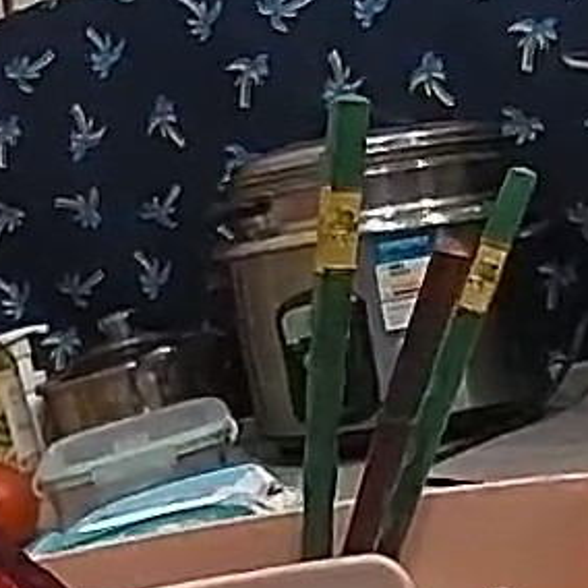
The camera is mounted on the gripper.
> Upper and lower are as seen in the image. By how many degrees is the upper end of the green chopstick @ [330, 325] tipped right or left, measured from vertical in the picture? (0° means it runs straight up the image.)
right by 4 deg
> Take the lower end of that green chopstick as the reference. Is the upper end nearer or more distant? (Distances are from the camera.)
nearer
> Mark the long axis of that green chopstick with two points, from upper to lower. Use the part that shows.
[352, 94] and [316, 560]
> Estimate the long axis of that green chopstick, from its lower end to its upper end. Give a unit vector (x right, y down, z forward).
[0.04, -0.99, -0.15]
